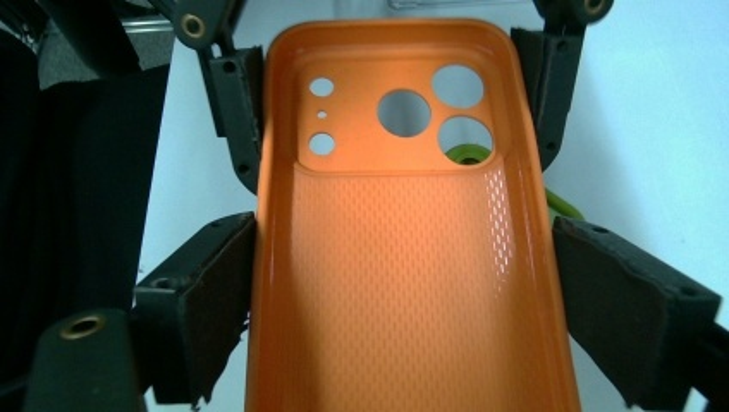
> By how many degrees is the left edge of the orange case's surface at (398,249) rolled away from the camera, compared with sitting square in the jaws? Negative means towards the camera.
0
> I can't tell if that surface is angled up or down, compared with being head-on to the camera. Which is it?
Up.
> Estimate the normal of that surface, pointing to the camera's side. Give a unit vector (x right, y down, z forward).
(0.01, -0.28, -0.96)
